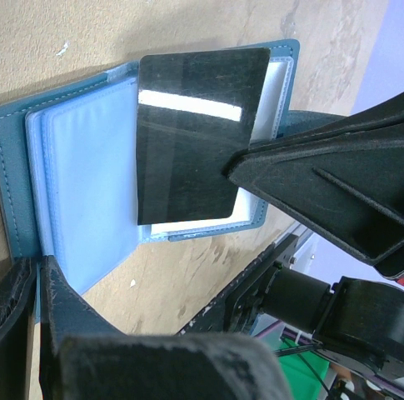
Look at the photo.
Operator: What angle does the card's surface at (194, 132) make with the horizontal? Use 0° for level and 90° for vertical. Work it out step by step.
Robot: Normal (right, down, forward): [0.41, 0.49, -0.77]
Up: [0.87, 0.31, -0.37]
Result: 37°
